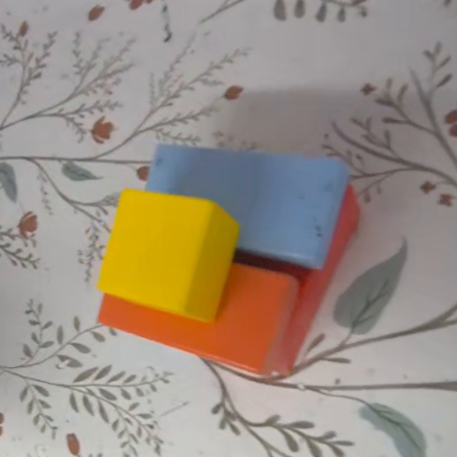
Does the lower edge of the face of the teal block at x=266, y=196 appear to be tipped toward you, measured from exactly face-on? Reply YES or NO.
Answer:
YES
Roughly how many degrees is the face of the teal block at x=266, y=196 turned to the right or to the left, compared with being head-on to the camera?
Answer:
left by 13°
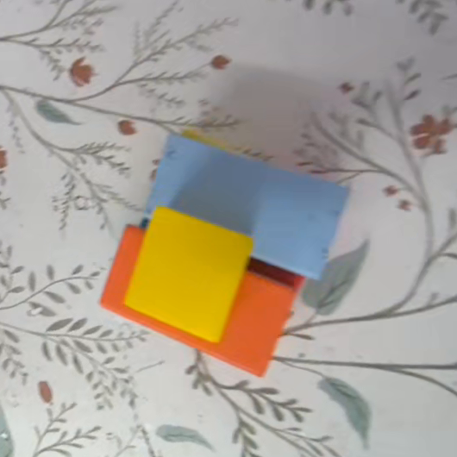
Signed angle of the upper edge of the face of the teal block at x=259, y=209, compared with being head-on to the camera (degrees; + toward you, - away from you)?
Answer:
-2
